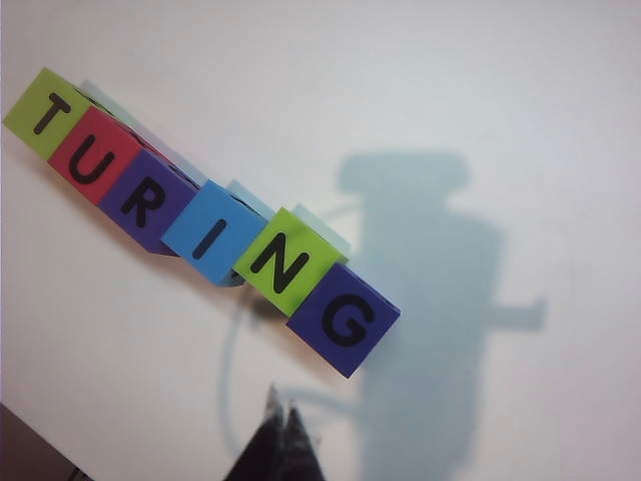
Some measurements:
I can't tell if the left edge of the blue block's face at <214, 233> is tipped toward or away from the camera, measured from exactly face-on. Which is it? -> Away
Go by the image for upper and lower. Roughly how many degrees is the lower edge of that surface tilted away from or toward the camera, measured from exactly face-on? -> 7 deg toward
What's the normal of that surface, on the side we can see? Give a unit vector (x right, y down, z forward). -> x=-0.18, y=-0.10, z=-0.98
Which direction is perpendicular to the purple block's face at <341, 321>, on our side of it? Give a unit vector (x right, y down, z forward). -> x=-0.17, y=-0.08, z=-0.98
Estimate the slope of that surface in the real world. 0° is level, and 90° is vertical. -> 1 deg
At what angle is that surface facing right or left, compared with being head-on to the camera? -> 7 deg left
